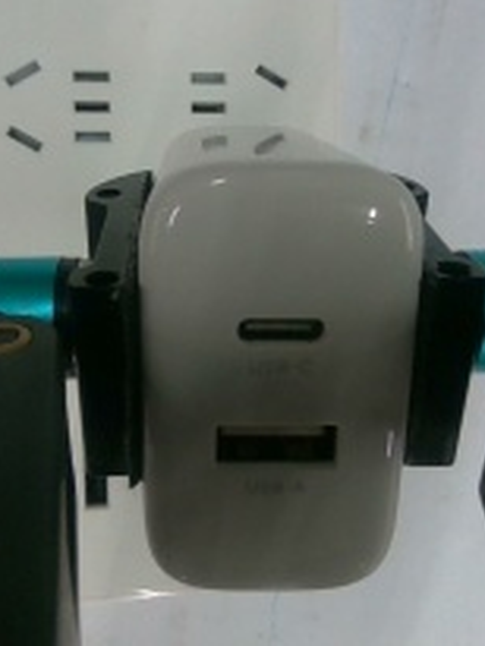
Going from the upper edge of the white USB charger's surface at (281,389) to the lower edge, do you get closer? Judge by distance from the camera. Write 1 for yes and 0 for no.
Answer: 0
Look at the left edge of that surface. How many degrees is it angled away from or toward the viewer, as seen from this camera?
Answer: 6° toward the viewer
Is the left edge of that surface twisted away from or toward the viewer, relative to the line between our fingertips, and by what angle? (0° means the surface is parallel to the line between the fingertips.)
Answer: 1° away from the viewer
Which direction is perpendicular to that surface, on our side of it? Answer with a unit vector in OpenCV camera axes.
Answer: (0.05, 0.31, -0.95)
